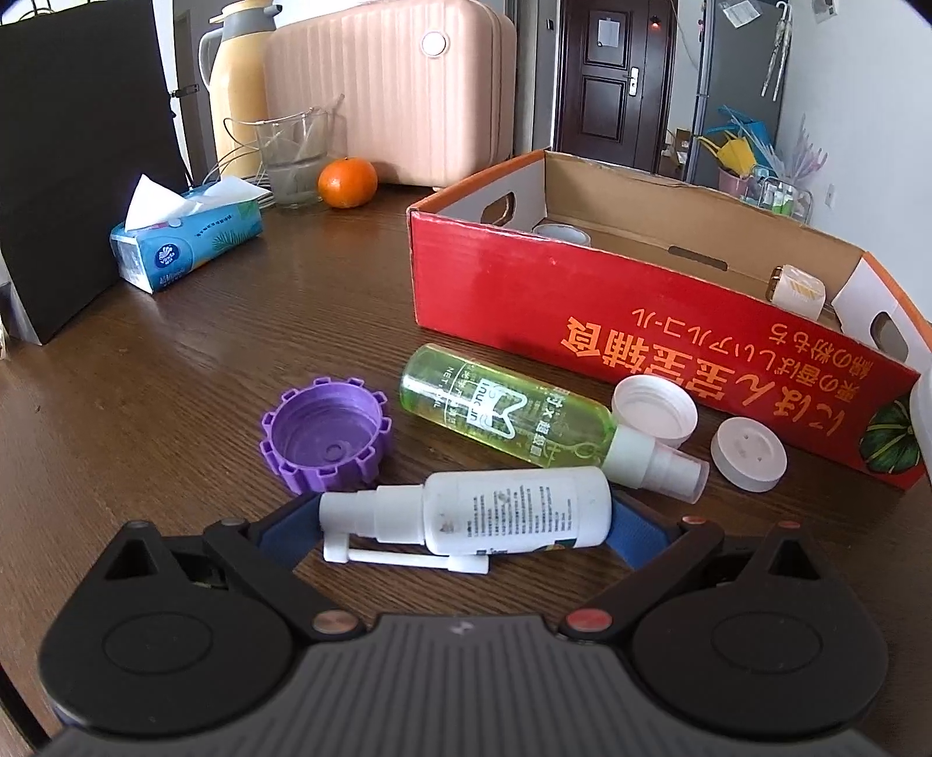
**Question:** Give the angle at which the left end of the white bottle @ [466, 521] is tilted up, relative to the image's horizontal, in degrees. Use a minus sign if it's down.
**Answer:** -7

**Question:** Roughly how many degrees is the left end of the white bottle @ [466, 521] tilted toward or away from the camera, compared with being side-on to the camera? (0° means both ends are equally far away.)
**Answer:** 8 degrees away from the camera

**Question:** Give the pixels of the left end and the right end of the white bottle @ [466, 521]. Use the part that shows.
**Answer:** [321, 533] and [611, 499]

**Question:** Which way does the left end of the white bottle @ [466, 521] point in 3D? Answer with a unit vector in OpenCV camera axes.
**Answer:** [-0.98, 0.15, 0.08]

